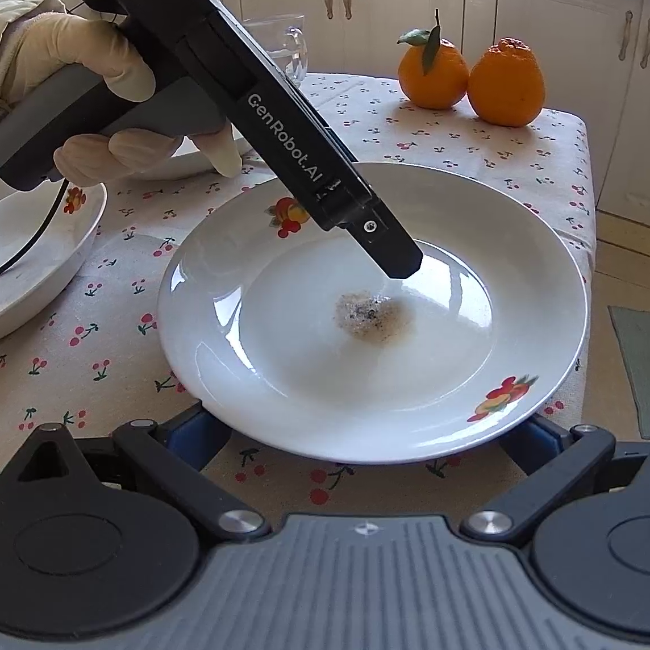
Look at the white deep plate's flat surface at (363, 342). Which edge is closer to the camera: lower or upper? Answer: Lower
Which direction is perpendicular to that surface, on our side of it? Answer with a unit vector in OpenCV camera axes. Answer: [-0.06, -0.66, -0.75]
